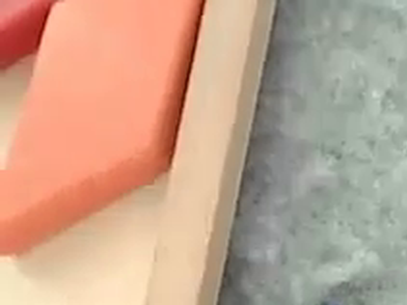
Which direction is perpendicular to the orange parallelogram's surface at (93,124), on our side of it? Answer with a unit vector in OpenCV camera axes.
[-0.29, -0.34, -0.90]

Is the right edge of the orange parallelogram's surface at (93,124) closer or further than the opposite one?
Closer

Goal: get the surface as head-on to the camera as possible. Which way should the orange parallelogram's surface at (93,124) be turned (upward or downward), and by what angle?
Turn it down by 22°

